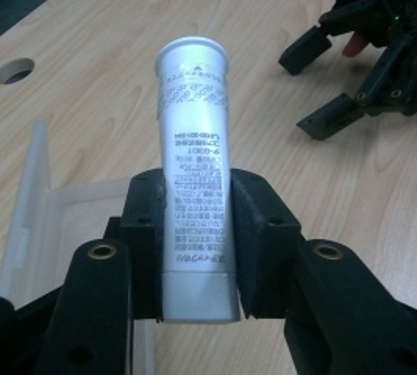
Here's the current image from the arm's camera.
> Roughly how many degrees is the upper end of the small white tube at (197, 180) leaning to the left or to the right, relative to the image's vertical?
To the left by 3°.
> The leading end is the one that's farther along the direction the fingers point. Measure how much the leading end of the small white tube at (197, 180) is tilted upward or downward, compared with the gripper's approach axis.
Upward by 49°.
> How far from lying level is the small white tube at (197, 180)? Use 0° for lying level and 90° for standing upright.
13°.
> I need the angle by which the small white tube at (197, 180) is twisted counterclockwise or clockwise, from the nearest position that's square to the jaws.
Counterclockwise by 1°.
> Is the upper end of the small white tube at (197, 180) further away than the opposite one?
Yes.
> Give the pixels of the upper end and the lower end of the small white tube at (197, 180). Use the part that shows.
(190, 37) and (203, 321)
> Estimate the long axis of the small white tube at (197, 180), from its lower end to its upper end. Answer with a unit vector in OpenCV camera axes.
(-0.05, -0.93, 0.37)
